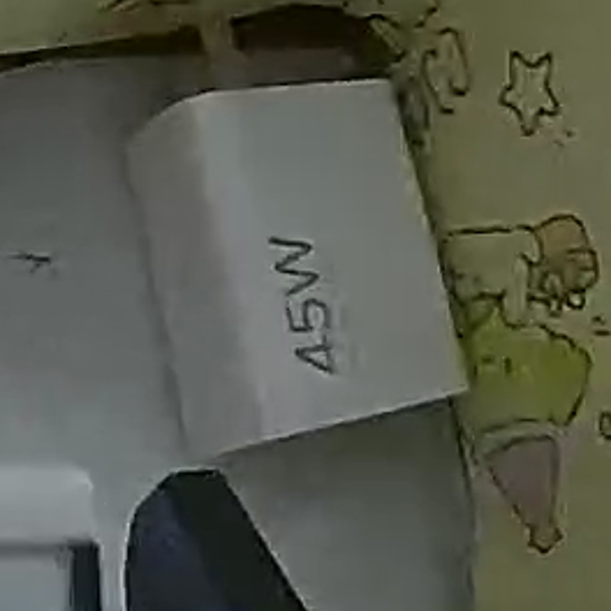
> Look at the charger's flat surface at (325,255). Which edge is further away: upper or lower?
The upper edge.
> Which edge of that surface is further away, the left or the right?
The right edge.
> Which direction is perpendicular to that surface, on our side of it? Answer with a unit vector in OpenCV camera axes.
(0.54, -0.21, -0.81)
